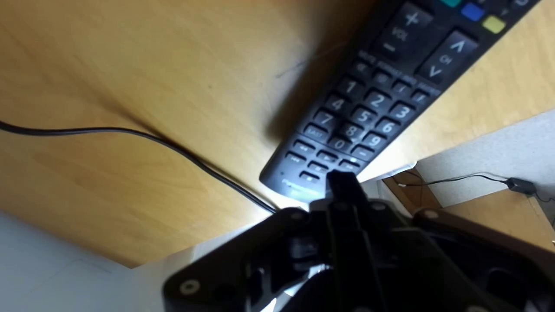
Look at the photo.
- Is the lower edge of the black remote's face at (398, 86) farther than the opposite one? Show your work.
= Normal (right, down, forward): (-0.11, 0.69, -0.71)
Result: Yes.
